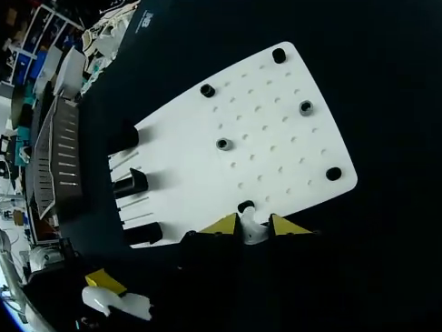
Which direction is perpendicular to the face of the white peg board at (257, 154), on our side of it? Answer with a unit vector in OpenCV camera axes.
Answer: x=-0.43, y=0.00, z=-0.90
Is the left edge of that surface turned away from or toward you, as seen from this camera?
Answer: away
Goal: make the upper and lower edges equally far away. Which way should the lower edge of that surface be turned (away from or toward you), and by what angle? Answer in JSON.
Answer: {"turn": "away", "degrees": 3}
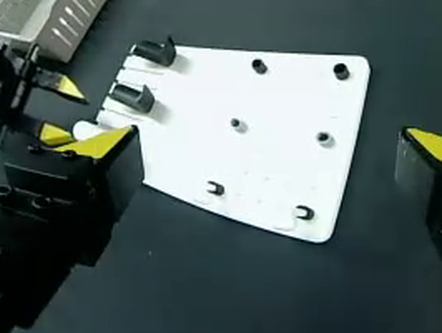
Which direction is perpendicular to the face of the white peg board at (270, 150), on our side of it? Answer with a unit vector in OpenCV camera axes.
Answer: x=-0.50, y=-0.26, z=-0.82
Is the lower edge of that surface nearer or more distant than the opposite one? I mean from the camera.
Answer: nearer
